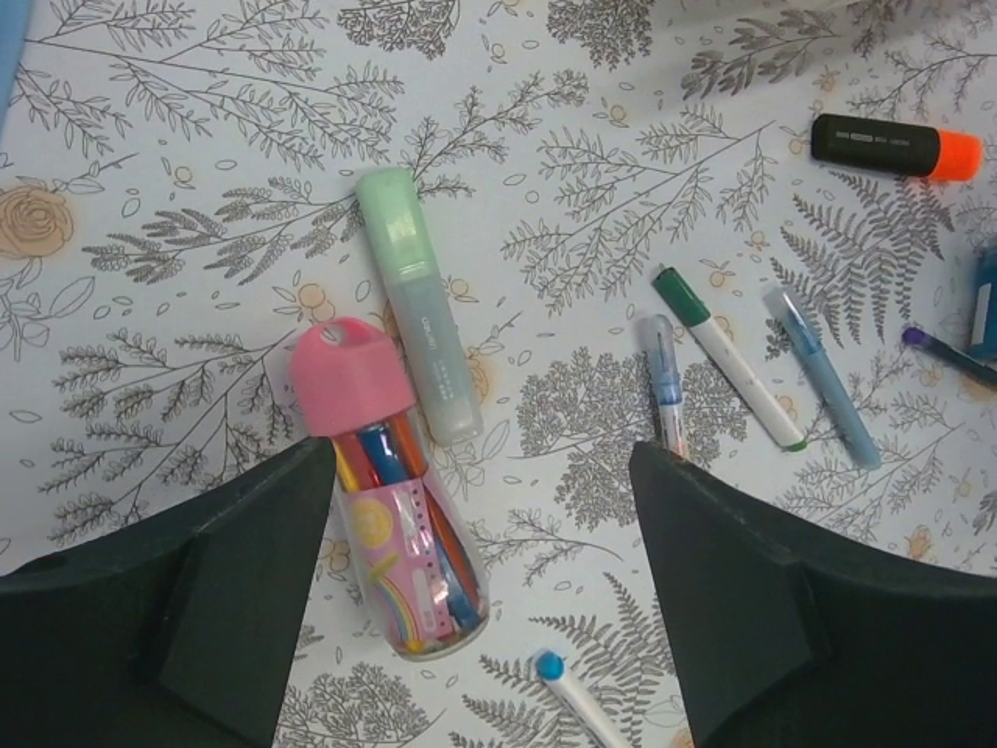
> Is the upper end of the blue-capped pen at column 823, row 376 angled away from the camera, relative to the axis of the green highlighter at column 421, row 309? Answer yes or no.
No.
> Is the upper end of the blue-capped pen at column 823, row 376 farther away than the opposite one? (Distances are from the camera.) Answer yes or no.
No.
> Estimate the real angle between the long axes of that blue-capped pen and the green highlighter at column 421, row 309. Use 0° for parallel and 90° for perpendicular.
18°.
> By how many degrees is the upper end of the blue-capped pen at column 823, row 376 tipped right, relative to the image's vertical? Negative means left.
-28
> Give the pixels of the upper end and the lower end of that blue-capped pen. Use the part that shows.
column 777, row 288 and column 872, row 469
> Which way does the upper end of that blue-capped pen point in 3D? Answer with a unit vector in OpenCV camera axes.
[-0.55, -0.81, -0.21]
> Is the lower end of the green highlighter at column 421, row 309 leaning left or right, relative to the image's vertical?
Right.
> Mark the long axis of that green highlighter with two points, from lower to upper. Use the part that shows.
column 460, row 441 and column 380, row 170
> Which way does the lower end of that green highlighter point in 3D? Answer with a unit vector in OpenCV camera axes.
[0.27, 0.95, 0.17]
